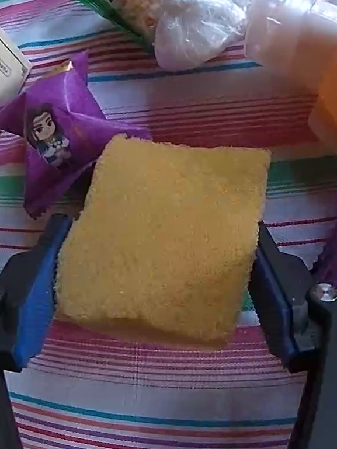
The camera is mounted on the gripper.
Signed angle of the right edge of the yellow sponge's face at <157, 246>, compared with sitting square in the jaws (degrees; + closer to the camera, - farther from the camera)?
3

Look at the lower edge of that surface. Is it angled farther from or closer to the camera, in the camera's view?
Closer to the camera

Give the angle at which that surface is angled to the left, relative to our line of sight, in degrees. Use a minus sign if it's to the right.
2

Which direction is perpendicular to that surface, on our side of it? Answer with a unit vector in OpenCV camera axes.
x=-0.01, y=-0.34, z=-0.94

